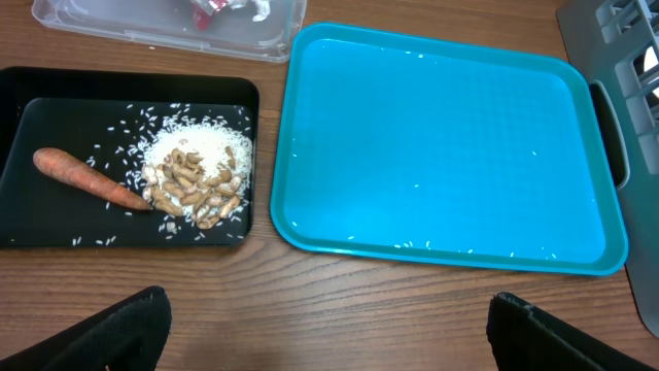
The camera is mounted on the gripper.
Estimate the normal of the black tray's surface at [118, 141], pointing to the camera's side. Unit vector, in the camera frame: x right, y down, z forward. (0.12, -0.34, -0.93)
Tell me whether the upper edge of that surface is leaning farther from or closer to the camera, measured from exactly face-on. Farther
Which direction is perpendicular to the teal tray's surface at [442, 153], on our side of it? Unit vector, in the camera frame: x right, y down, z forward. (0.12, -0.35, -0.93)
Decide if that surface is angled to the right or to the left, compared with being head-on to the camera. Right
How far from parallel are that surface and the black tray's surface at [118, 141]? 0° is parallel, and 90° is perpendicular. 1°
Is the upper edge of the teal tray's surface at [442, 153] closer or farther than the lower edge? Farther
